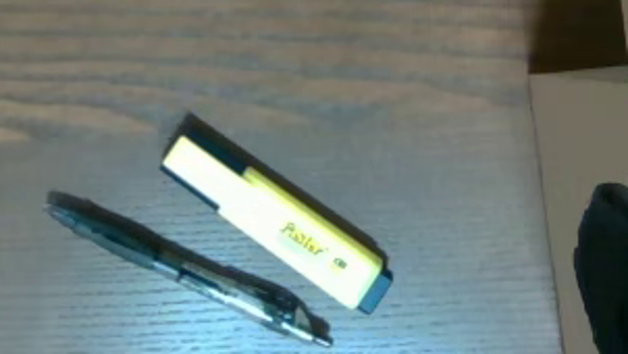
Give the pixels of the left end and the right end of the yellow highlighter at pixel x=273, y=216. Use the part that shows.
x=173, y=139 and x=379, y=299
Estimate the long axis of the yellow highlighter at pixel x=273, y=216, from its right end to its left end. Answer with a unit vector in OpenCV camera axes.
x=-0.79, y=-0.59, z=-0.17
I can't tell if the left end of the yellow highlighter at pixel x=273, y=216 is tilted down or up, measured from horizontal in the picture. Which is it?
Up.
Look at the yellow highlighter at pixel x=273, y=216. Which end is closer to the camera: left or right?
The left end.
